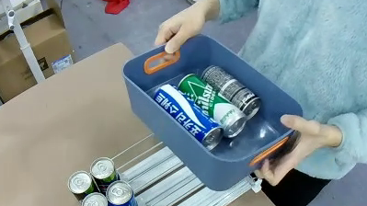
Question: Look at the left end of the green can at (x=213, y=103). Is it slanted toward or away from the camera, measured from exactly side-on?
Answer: away from the camera

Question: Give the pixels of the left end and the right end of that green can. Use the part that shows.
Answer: (x=183, y=77) and (x=242, y=130)

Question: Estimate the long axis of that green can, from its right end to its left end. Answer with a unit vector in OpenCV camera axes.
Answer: [-0.63, -0.60, 0.49]

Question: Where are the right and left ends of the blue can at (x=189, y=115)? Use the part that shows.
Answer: (x=219, y=142) and (x=158, y=90)

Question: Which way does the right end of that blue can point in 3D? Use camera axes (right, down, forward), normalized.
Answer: [0.71, 0.60, -0.36]

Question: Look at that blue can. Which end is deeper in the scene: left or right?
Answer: the left end

